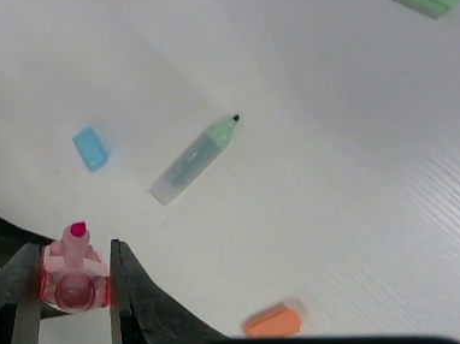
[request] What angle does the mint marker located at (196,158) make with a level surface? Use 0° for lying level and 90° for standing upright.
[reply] 3°.
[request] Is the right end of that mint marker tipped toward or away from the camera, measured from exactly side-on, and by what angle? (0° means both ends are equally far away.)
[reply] Toward by 7°.
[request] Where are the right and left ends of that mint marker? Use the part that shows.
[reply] (239,116) and (156,198)
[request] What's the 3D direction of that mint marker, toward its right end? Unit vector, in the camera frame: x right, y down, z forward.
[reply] [0.71, -0.70, -0.09]
